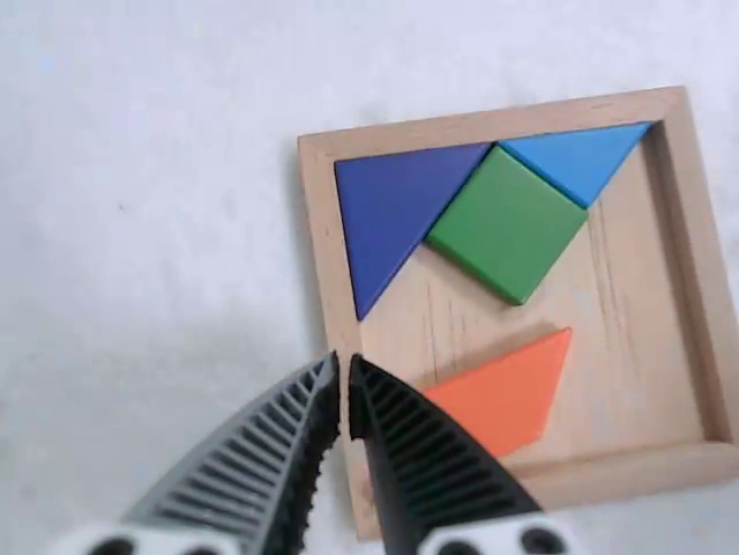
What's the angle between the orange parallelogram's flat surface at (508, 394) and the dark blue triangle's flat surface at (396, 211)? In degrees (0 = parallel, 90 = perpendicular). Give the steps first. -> Normal (right, down, forward): [0.03, -0.08, -1.00]
Other normal: [0.03, -0.09, -1.00]
Result: 1 degree.
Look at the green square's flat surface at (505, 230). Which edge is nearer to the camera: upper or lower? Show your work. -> Normal (right, down, forward): [0.05, -0.08, -1.00]
Result: Lower.
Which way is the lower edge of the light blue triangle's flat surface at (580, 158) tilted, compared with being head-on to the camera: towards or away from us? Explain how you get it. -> Normal (right, down, forward): [0.05, -0.12, -0.99]
Result: Towards.
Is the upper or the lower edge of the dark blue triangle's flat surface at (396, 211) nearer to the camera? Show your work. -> Normal (right, down, forward): [0.03, -0.09, -1.00]
Result: Lower.
